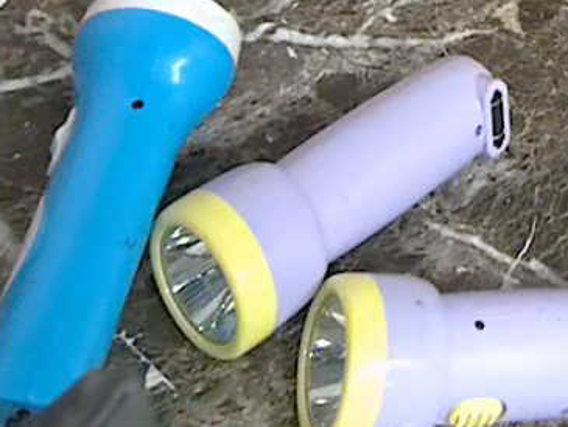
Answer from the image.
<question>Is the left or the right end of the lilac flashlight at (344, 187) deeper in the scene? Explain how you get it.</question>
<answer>Ends: left (168, 312); right (498, 77)
Axis, right to left (right, down, forward): x=-0.73, y=0.45, z=-0.52
Result: Right.</answer>
